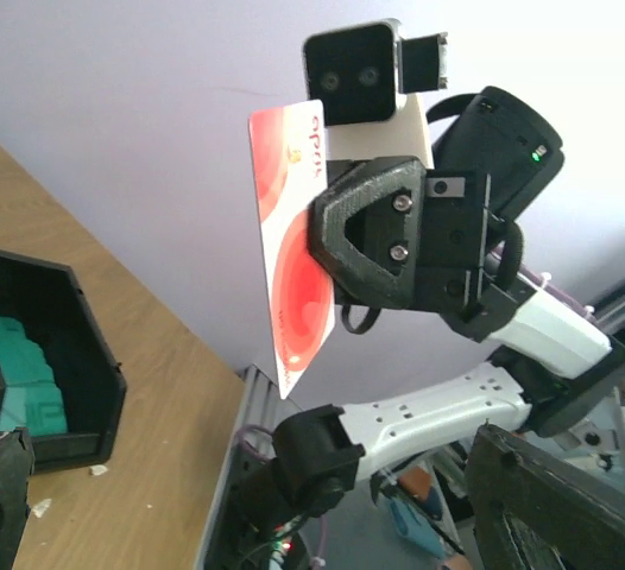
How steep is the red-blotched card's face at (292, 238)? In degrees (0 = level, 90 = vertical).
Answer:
46°
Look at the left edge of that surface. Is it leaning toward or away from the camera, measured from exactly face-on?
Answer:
toward
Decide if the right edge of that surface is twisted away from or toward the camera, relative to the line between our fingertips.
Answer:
away
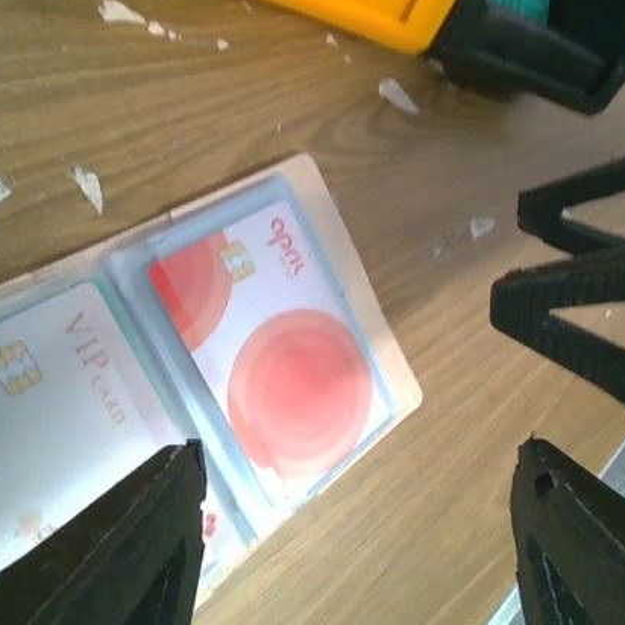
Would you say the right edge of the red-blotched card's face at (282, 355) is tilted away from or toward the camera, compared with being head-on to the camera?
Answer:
away
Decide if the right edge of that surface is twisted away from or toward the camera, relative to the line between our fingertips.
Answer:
away
